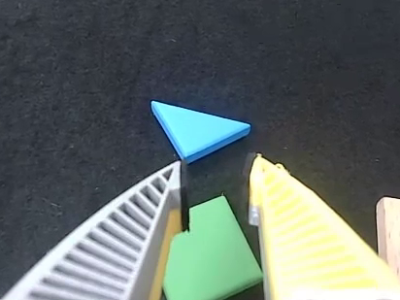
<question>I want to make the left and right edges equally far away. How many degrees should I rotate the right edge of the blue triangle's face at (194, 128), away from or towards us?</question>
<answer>0°.</answer>
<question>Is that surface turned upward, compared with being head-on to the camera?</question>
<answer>Yes.</answer>
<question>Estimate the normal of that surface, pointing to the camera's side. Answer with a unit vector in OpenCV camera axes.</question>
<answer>x=0.01, y=-0.52, z=-0.85</answer>
